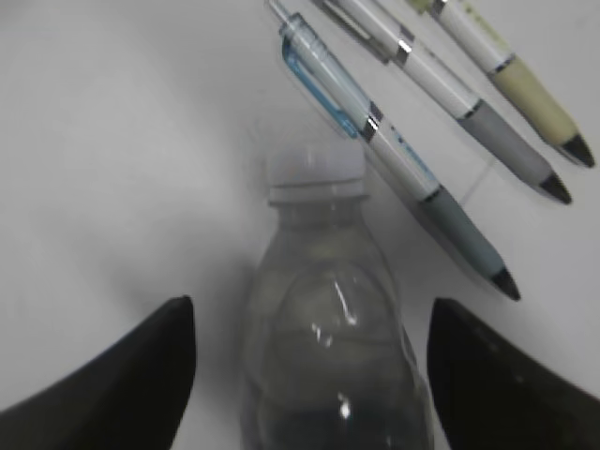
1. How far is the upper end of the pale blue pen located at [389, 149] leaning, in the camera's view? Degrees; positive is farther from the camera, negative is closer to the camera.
-8
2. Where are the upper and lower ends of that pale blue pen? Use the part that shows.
[264, 2] and [519, 298]
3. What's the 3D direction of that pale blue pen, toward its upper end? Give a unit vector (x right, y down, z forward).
(-0.67, -0.74, -0.11)
